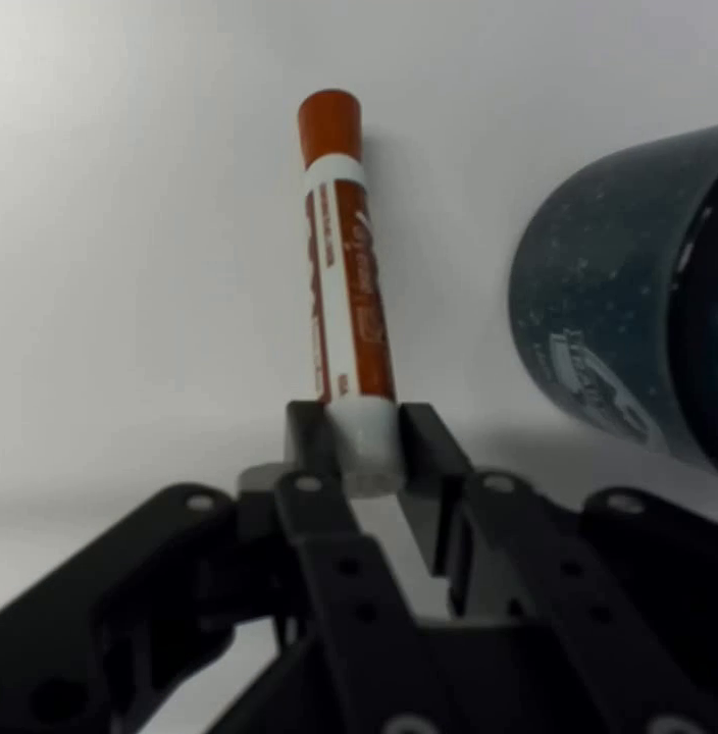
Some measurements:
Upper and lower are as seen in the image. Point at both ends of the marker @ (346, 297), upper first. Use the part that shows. (317, 91) and (373, 496)
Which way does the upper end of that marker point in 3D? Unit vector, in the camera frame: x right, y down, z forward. x=-0.12, y=-0.87, z=0.47
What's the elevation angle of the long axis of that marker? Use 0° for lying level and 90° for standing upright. 35°
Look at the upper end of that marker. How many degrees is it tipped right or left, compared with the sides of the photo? 8° left
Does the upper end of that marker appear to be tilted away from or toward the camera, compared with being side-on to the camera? Away
